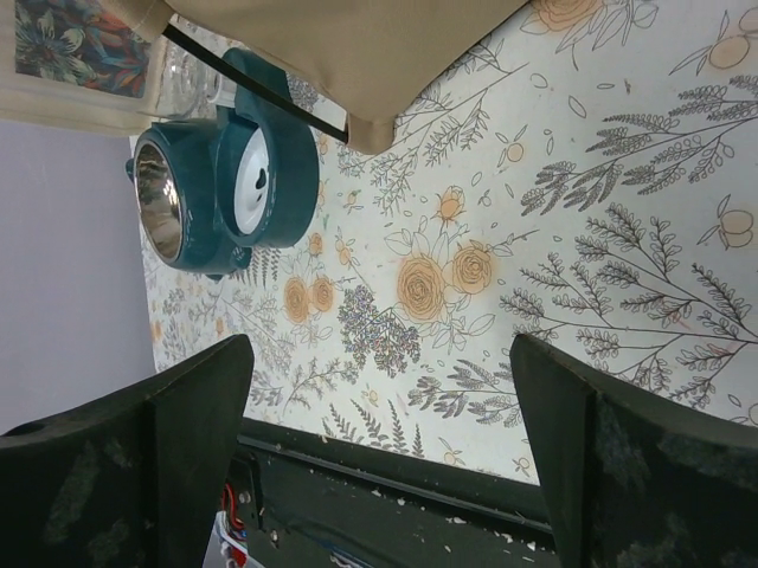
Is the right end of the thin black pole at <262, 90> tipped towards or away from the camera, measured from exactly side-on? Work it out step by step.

Ends: right <347, 141>; left <163, 32>
Axis, left to right (right, down, forward): [0.64, 0.18, 0.75]
Result: away

